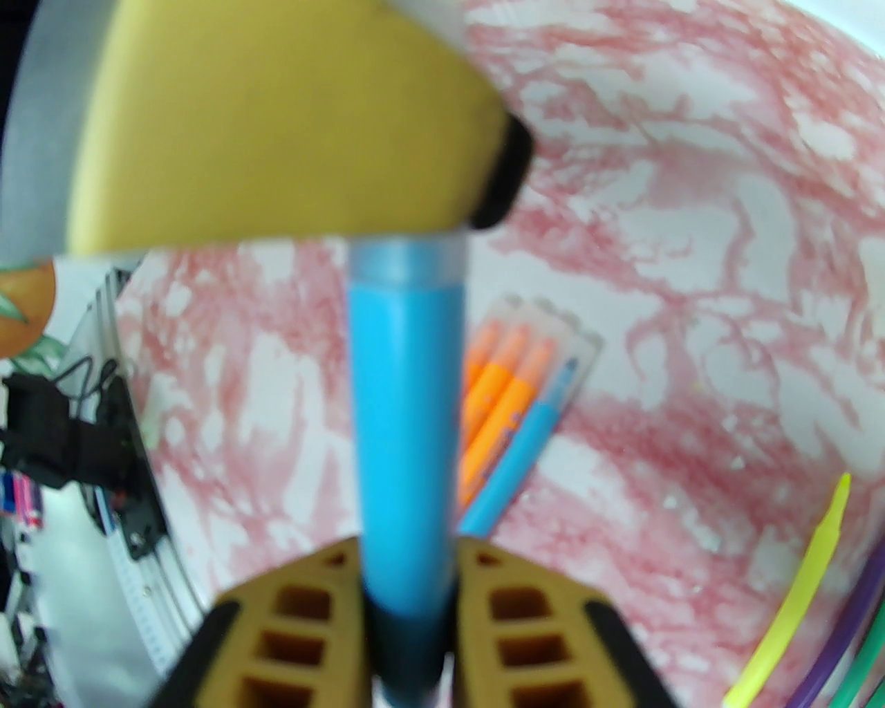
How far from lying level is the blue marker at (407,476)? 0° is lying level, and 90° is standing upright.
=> 31 degrees
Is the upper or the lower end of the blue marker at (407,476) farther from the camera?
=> the lower end
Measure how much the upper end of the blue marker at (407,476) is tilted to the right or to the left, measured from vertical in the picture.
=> to the right by 1 degree
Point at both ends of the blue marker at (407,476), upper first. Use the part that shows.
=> (410,232) and (405,707)
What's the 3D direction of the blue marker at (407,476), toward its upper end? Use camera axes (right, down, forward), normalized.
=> x=0.03, y=-0.96, z=-0.28
